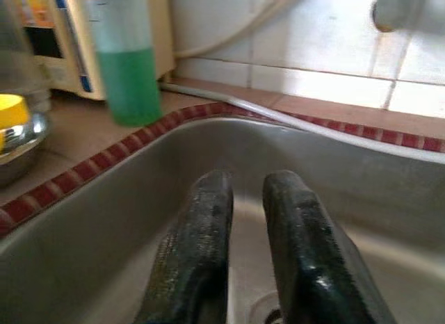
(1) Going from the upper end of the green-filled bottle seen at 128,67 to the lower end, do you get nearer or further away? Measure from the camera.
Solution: further away
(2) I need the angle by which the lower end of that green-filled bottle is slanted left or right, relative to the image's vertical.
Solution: 10° right
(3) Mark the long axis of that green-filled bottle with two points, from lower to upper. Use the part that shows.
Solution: 137,125 and 116,0
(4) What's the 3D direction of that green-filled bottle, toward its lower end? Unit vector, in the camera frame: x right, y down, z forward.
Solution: x=0.00, y=0.85, z=0.52
